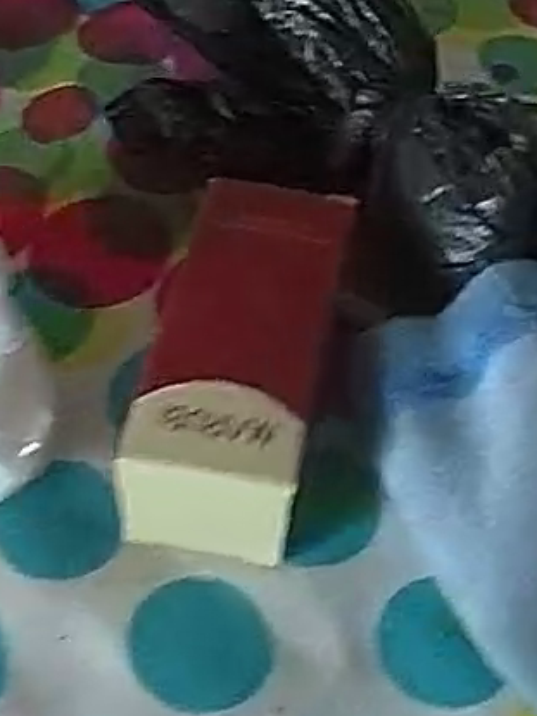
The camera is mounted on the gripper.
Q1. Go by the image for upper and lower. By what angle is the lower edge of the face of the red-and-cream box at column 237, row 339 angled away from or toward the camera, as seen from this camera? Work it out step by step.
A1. Normal (right, down, forward): [0.05, -0.57, -0.82]
Result: 36° toward.

